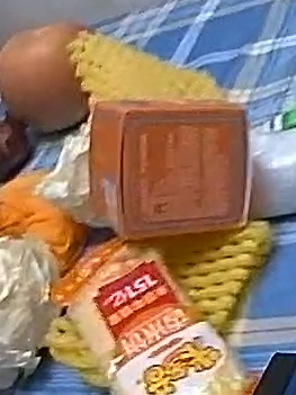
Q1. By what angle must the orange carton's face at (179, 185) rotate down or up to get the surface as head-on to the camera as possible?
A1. turn it up by 11 deg

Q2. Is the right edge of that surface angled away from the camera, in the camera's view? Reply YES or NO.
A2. YES

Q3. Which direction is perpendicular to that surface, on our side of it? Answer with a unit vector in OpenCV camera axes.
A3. [0.28, 0.20, -0.94]

